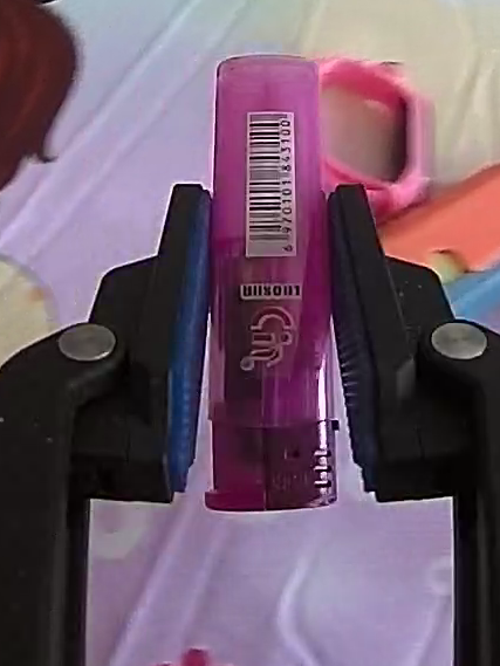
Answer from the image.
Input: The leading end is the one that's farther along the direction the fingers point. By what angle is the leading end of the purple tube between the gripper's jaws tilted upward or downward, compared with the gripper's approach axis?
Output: Upward by 51 deg
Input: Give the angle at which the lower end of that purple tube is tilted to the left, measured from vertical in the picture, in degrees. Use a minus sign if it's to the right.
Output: -1
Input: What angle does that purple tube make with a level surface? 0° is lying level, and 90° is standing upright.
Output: 20 deg
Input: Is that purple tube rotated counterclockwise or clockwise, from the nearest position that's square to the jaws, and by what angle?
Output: Counterclockwise by 1 deg
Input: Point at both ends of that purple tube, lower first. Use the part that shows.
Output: (x=273, y=510) and (x=268, y=56)
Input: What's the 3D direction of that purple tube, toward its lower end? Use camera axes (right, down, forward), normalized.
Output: [0.01, 1.00, 0.01]
